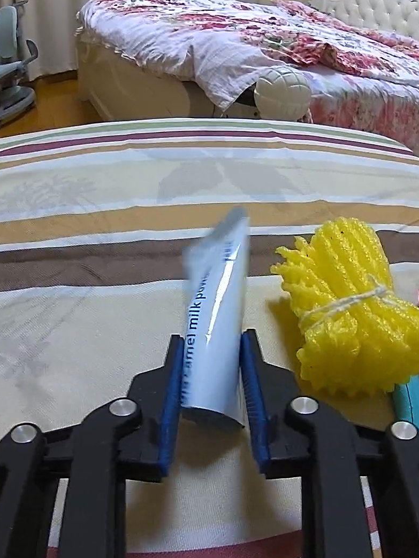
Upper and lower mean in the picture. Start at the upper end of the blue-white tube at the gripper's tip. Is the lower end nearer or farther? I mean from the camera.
Nearer
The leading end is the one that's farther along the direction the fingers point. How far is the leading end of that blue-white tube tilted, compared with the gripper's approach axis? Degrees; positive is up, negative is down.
32
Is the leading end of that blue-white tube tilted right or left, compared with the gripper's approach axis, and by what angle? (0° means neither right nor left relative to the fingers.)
6° right
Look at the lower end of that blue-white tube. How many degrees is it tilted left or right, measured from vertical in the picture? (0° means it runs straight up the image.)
5° left
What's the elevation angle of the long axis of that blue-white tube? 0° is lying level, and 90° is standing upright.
0°
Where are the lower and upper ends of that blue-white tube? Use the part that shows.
206,425 and 225,206
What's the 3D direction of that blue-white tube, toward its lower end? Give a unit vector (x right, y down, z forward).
[-0.09, 0.77, -0.63]
